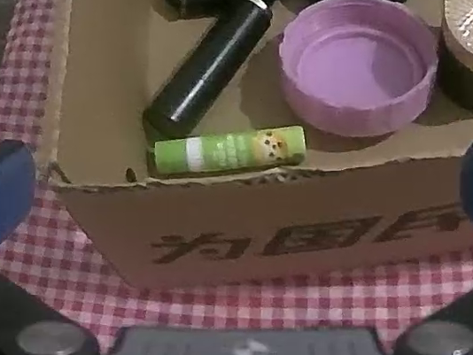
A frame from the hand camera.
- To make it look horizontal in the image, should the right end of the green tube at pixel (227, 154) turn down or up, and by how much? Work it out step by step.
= Ends: right (306, 145); left (149, 161)
Result: turn it 6° down
